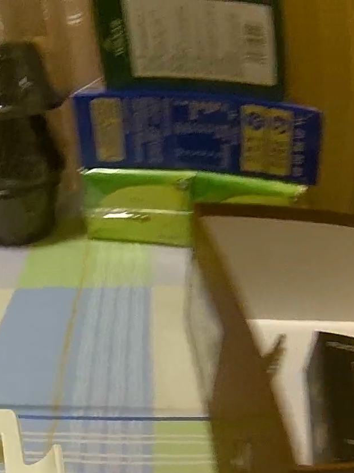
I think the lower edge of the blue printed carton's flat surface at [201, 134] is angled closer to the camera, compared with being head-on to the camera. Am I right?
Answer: no
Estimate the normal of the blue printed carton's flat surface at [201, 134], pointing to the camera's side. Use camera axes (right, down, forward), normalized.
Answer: [-0.01, 0.43, -0.90]
